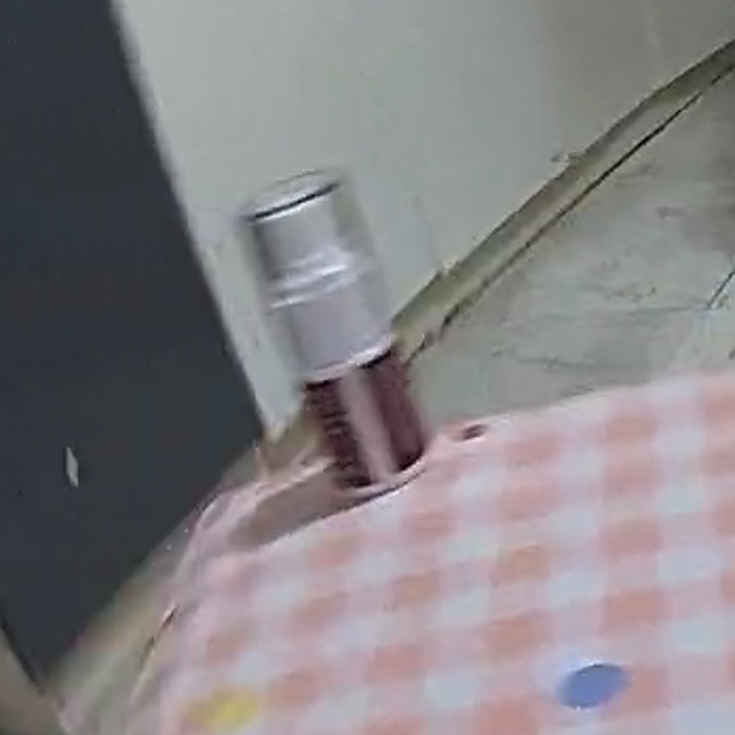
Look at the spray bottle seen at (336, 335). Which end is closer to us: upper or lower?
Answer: upper
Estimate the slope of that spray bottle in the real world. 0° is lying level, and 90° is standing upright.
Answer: 80°
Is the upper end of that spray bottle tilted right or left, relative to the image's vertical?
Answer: left
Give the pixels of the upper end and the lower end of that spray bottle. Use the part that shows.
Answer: (289, 183) and (387, 488)
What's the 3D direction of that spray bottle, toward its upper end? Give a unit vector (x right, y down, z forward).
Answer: (-0.32, -0.93, -0.19)
